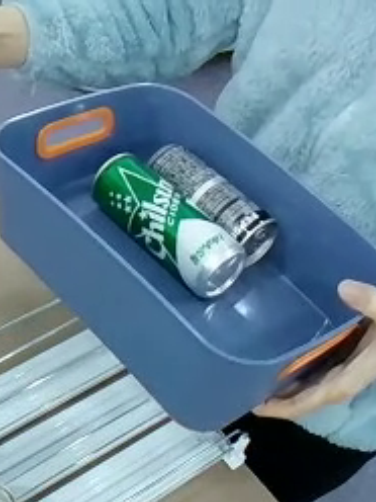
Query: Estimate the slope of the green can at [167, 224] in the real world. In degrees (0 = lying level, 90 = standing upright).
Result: 0°
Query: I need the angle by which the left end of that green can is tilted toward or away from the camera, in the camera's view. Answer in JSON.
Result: {"direction": "away", "degrees": 28}
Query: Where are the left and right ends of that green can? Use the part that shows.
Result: [101, 167] and [231, 284]
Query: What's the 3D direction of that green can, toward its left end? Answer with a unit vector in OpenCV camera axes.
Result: x=-0.65, y=-0.62, z=0.43
